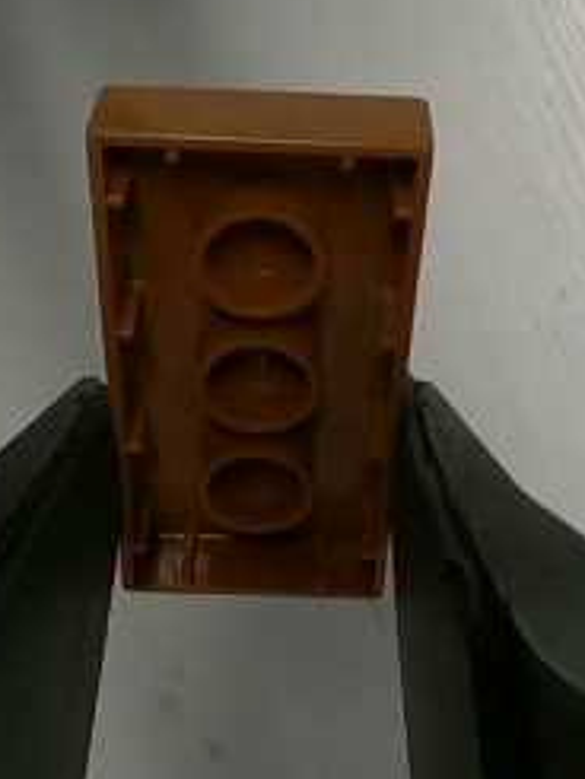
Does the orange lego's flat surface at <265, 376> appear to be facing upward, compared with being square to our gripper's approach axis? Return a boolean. true
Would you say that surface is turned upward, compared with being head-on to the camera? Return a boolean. false
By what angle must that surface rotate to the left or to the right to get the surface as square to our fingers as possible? turn it right by 1 degree
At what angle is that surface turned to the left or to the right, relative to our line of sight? left by 4 degrees
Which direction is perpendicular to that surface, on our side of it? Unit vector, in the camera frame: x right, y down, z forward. (-0.03, 0.61, -0.79)
